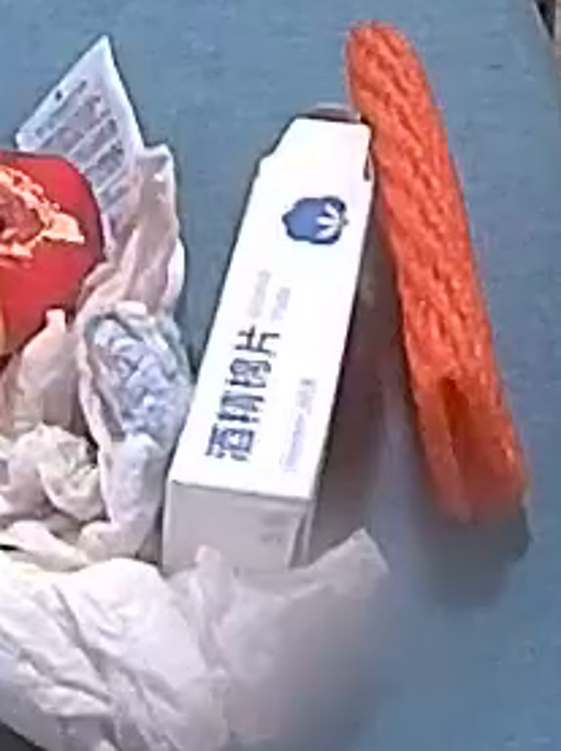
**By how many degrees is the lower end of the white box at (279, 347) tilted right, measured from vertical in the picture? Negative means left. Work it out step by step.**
Ends: lower (223, 576); upper (330, 116)
Result: -13

